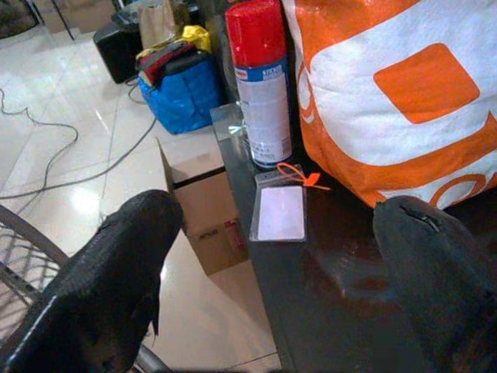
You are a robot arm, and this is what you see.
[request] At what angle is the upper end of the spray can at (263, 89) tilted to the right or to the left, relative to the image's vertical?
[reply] Left by 6 degrees.
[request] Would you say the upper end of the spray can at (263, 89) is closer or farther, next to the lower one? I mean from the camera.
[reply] Closer.
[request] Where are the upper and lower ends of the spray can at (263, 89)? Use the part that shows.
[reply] (254, 0) and (271, 167)
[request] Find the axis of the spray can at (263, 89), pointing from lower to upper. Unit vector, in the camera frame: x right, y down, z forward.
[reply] (-0.13, -0.74, -0.66)
